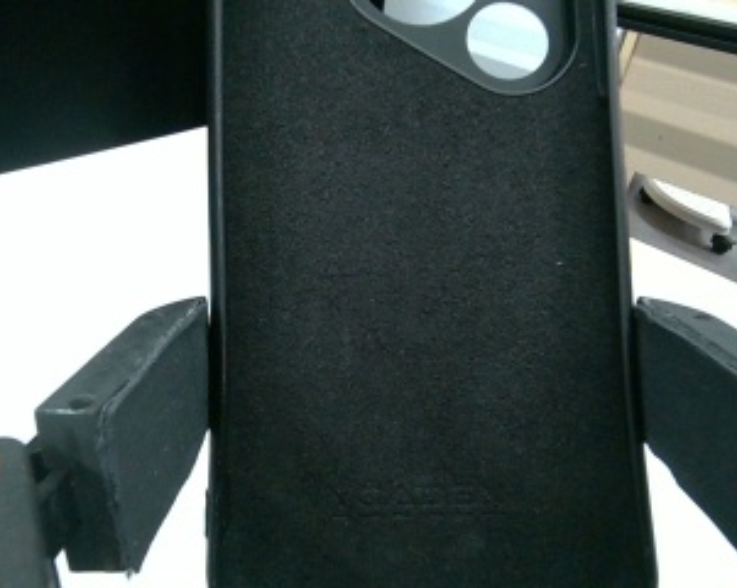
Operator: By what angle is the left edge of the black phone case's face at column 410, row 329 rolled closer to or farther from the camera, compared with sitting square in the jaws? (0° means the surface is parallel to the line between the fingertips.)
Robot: closer to the camera by 2°
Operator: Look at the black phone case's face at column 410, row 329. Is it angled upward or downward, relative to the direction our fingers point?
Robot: upward
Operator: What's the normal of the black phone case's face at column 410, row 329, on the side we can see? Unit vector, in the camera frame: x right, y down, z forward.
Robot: (0.04, -0.17, -0.98)
